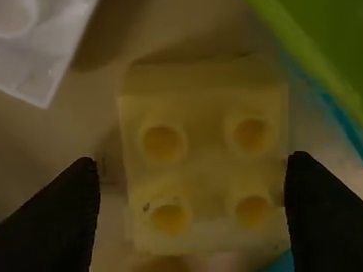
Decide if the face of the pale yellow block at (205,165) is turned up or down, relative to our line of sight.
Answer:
down
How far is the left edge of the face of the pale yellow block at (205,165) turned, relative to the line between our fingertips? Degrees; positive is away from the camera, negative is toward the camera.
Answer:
0
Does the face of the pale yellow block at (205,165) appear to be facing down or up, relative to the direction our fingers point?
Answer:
up
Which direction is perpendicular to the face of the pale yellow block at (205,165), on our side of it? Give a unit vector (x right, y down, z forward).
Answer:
x=-0.03, y=0.41, z=-0.91
